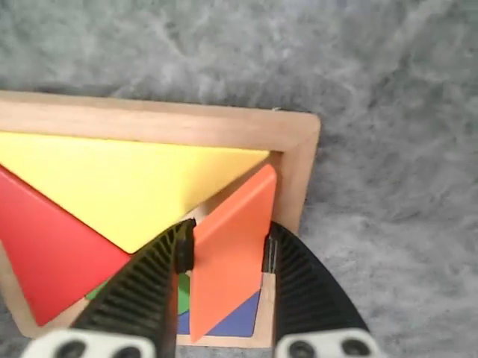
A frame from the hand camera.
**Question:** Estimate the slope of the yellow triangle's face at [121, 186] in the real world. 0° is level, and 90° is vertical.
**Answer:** 0°

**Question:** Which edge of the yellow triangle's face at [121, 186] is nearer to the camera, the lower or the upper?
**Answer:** upper

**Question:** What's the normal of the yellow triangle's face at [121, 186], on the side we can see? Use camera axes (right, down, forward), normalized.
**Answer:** [0.00, 0.54, -0.84]

